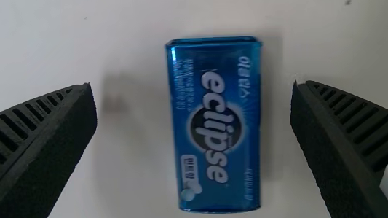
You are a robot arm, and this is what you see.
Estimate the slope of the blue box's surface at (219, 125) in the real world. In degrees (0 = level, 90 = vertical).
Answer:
3 degrees.
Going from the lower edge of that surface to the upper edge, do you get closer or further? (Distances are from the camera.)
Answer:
Closer.
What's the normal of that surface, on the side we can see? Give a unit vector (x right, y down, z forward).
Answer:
(-0.11, 0.36, -0.93)
